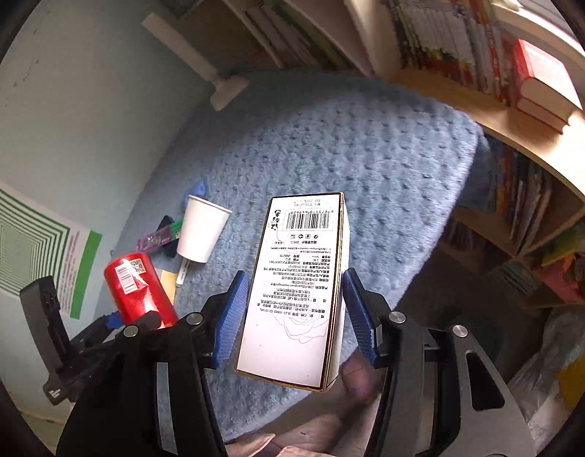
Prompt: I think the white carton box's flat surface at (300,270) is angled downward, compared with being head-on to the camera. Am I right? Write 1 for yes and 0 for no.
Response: 0

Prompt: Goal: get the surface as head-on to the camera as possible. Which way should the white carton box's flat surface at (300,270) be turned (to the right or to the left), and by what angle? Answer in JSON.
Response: {"turn": "right", "degrees": 17}

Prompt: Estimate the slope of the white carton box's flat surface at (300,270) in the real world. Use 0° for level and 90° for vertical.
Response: 15 deg

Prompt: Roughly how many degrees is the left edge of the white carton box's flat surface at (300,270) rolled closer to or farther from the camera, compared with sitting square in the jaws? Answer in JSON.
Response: {"direction": "farther", "degrees": 18}

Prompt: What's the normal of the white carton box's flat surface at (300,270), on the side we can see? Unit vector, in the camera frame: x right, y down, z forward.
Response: (-0.31, -0.48, -0.82)

